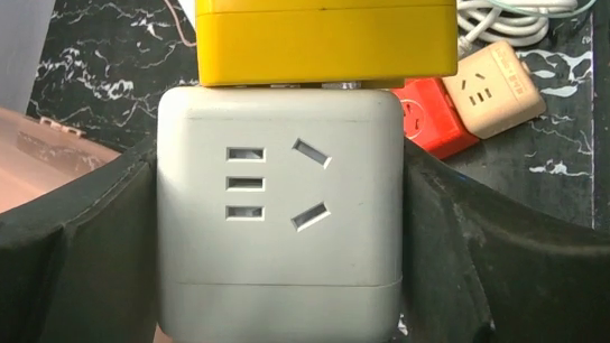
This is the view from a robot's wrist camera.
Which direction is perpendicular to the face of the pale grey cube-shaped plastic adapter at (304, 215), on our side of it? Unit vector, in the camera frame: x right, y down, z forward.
[0.03, 0.14, -0.99]

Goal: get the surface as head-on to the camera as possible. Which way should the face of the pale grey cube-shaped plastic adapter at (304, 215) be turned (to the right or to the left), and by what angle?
Turn it to the left by 1 degree.

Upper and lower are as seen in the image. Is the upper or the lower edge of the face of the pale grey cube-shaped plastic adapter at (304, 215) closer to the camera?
The upper edge.

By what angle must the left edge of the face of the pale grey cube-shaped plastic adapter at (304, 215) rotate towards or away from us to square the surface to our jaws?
Turn it towards us by 1 degree.

